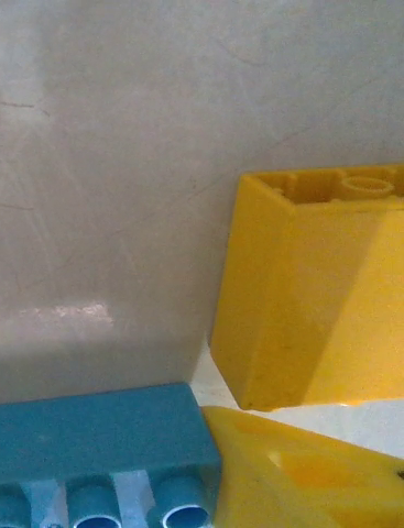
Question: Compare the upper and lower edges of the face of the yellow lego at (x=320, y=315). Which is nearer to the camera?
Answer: the upper edge

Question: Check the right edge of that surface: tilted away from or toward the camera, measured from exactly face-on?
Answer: away

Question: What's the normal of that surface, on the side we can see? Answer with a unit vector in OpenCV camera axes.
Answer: x=0.31, y=0.49, z=-0.81

